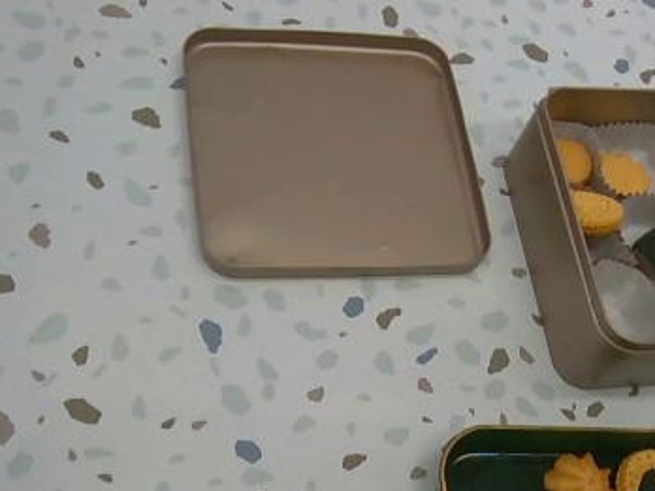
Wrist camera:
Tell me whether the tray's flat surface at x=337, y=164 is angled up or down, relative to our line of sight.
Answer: Up
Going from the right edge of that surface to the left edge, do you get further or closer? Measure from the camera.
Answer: Closer
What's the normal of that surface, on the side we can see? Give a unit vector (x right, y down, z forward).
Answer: (0.18, -0.56, -0.81)
